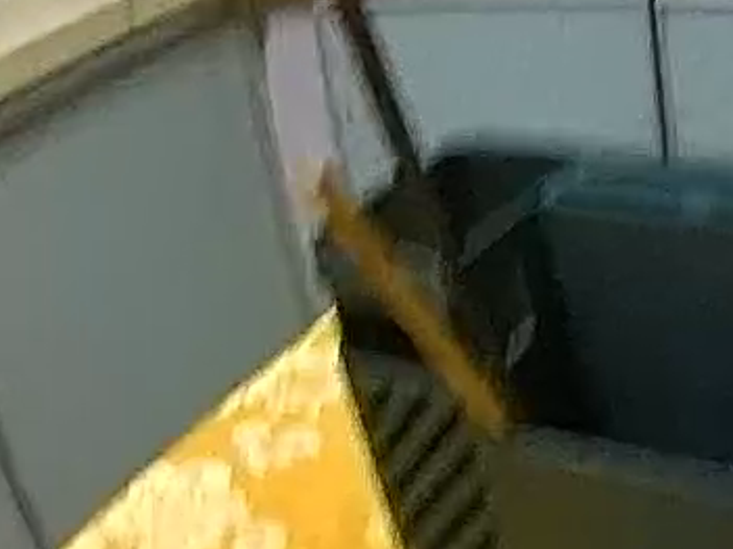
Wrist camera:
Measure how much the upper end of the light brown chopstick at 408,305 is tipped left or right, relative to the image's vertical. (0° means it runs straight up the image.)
Left by 37 degrees
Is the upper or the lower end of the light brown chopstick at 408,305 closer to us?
The upper end
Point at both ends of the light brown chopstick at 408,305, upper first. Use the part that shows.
313,175 and 509,432
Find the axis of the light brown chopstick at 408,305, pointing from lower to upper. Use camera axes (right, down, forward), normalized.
[-0.52, -0.65, -0.55]
